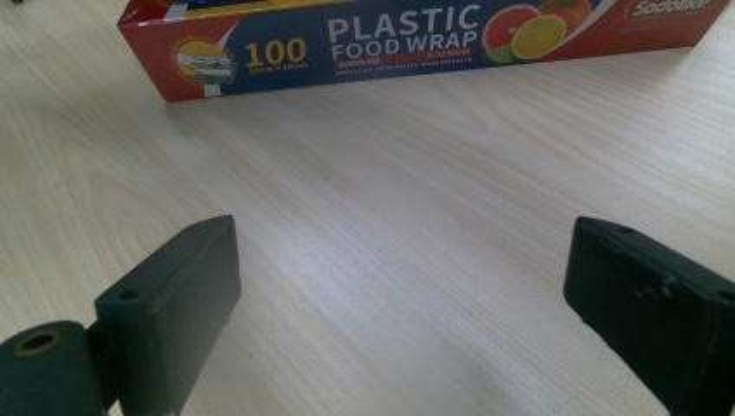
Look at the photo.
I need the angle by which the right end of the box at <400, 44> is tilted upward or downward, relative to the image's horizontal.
3 degrees upward.
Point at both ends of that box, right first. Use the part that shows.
<718, 25> and <128, 60>
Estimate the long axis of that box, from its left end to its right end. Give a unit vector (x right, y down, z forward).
[1.00, -0.07, 0.03]
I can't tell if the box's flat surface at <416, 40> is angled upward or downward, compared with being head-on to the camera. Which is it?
Downward.
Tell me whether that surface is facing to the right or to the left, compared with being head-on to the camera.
To the right.
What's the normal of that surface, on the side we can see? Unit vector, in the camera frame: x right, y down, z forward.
[0.07, 0.78, -0.62]
